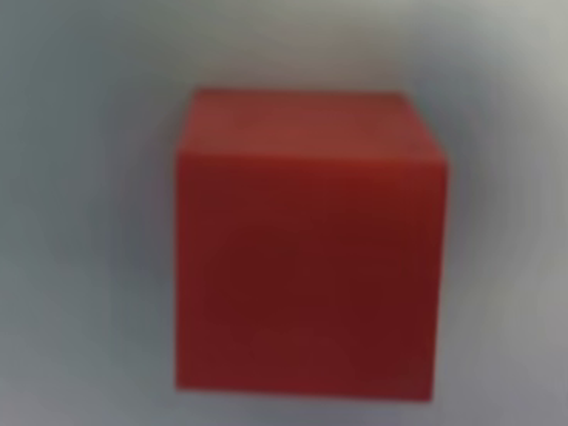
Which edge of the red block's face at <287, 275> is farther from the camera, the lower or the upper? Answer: lower
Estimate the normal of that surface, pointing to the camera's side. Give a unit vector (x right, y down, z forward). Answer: (-0.02, 0.37, -0.93)
